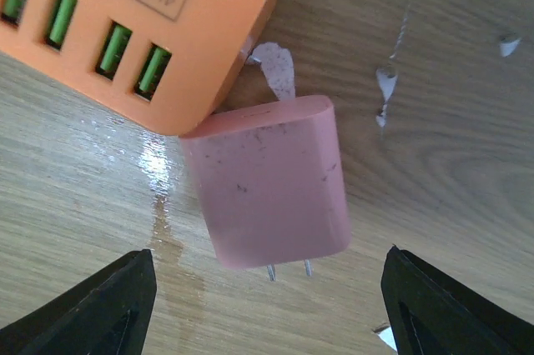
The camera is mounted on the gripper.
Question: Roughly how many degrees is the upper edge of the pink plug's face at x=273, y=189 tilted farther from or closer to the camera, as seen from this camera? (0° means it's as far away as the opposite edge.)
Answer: 26° closer.

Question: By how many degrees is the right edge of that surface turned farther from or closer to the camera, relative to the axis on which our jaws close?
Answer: 1° closer.

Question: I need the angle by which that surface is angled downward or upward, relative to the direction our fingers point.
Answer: 6° up.

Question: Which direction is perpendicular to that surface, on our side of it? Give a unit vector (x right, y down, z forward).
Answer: (-0.03, 0.40, -0.91)

